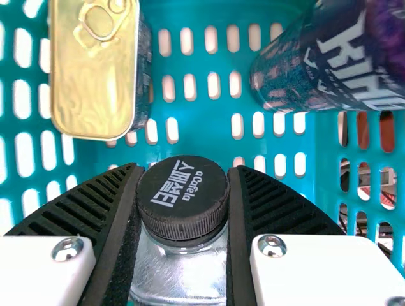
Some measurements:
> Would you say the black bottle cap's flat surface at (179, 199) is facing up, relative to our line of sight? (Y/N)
Y
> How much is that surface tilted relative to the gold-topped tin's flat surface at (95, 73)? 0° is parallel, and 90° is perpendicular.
58°
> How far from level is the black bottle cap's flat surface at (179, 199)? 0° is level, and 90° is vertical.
58°
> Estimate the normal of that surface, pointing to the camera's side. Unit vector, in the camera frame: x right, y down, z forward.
[-0.03, -0.76, -0.65]
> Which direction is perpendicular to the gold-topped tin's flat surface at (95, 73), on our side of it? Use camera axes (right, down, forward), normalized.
[0.00, 0.16, -0.99]
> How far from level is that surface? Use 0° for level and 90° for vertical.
1°
